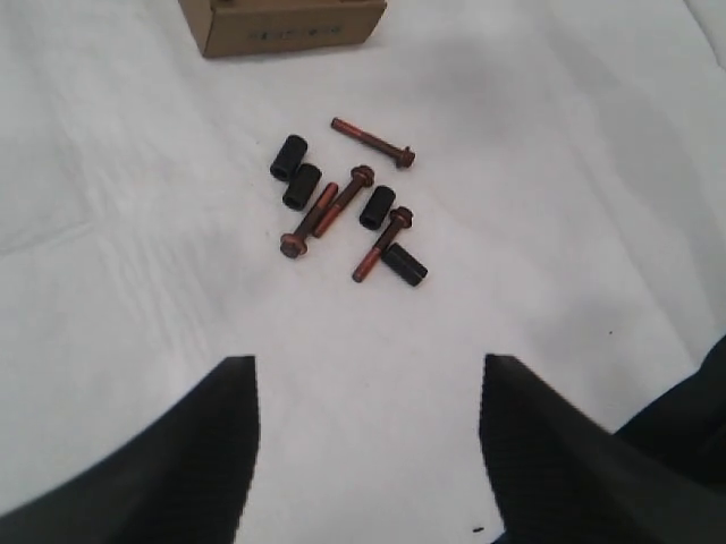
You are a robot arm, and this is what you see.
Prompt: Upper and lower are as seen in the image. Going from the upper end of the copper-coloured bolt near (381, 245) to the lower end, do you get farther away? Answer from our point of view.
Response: no

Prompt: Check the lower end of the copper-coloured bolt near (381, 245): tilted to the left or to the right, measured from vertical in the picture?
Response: left

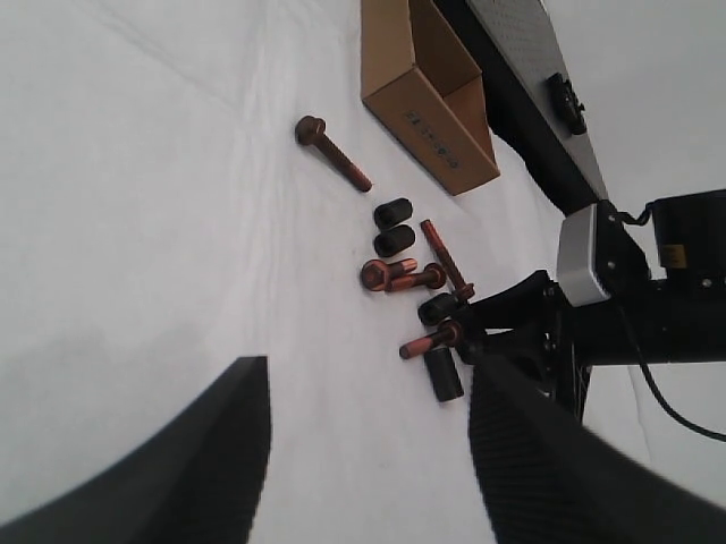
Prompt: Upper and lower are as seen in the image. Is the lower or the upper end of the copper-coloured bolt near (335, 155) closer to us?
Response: upper

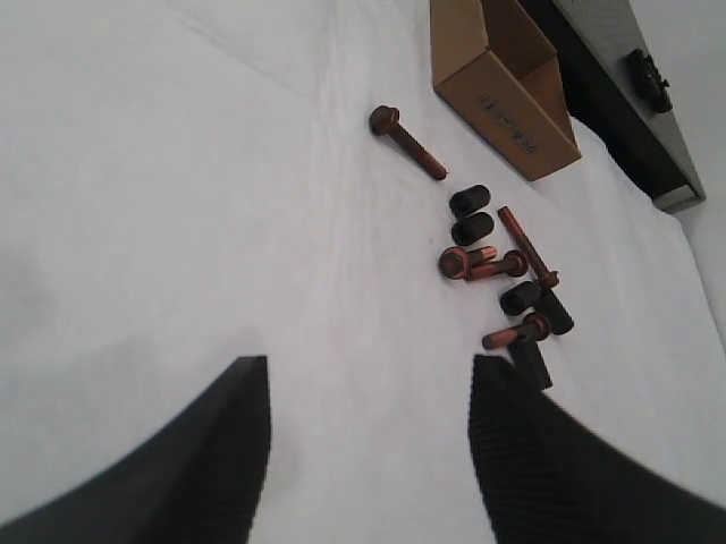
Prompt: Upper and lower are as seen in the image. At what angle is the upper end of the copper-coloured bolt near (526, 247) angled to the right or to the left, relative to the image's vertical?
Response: left by 33°

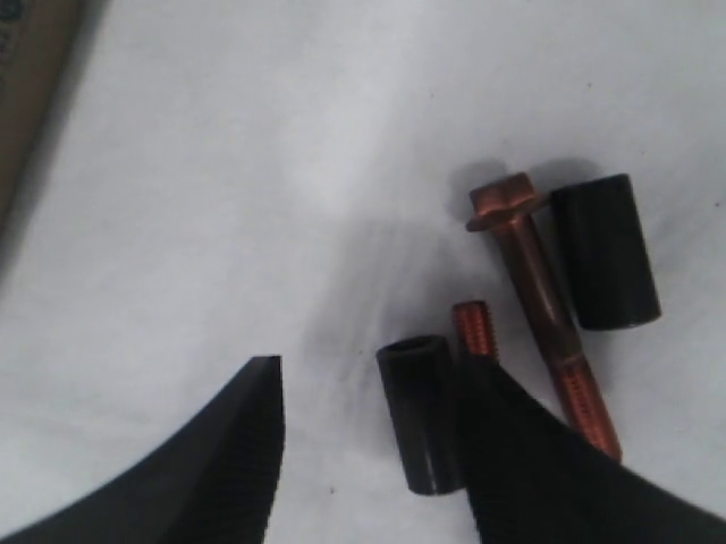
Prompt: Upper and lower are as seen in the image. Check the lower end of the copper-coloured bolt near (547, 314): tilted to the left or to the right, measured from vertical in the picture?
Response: right

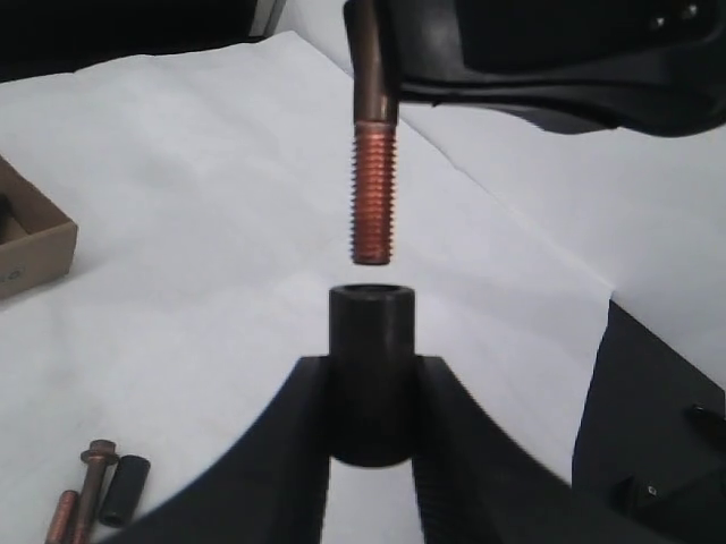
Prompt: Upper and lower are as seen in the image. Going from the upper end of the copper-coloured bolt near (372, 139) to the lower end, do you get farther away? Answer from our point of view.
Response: no

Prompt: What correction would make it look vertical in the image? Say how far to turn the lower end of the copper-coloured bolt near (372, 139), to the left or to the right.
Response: turn it left by 1°

